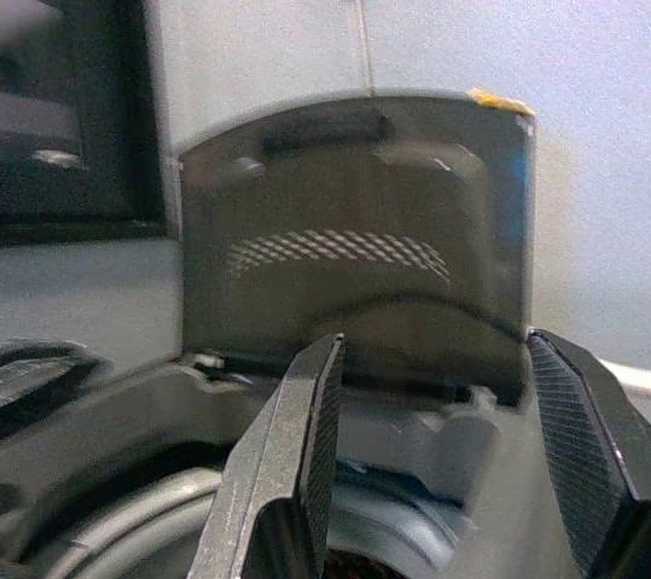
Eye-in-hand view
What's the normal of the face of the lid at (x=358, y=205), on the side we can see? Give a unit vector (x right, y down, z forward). (-0.51, 0.21, -0.83)
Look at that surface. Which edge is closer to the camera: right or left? The right edge.
